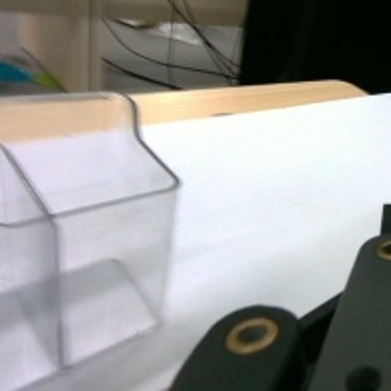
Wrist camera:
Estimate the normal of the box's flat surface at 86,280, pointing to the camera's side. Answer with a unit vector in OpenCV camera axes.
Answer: (0.46, 0.57, -0.68)
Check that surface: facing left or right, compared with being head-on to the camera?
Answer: Right
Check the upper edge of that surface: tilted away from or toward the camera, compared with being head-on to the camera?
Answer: Toward
